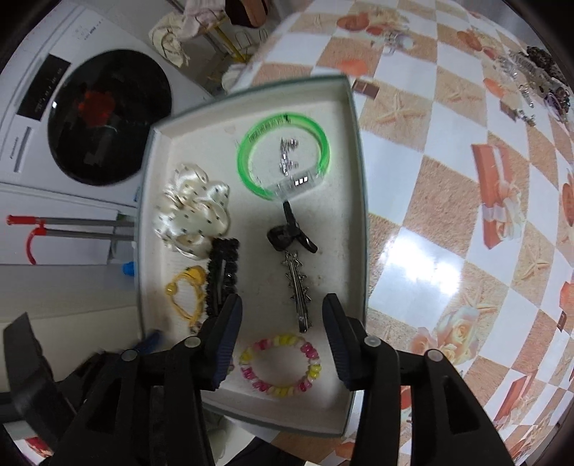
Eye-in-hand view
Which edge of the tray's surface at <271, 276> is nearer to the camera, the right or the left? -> Right
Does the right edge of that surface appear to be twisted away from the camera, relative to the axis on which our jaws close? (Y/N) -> N
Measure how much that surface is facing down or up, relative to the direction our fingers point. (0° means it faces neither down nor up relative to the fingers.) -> 17 degrees up
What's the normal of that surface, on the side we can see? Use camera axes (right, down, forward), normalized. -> x=-0.28, y=-0.09, z=-0.95
